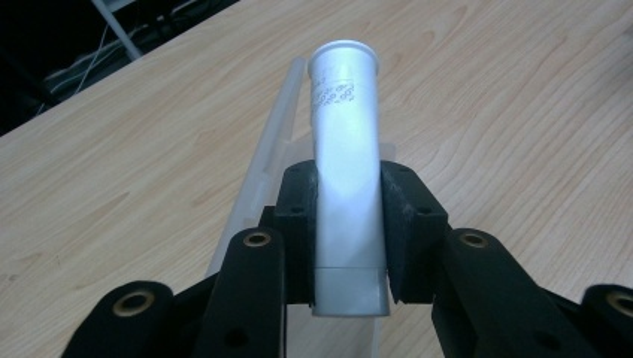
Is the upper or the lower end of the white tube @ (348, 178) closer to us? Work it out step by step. Ends: upper (345, 40); lower (351, 316)
Axis, lower to upper (right, down, forward): (0.02, -0.93, 0.36)
Result: the lower end
